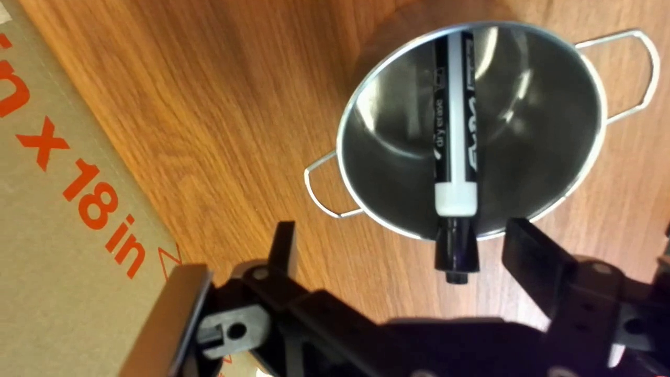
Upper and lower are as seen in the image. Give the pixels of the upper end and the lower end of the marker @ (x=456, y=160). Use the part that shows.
(x=454, y=32) and (x=458, y=283)
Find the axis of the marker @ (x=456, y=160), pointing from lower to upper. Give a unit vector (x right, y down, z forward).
x=0.00, y=-1.00, z=0.04
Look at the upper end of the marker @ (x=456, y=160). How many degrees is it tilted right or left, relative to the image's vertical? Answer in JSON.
{"direction": "left", "degrees": 1}
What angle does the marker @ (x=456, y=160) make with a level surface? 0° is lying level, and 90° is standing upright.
39°
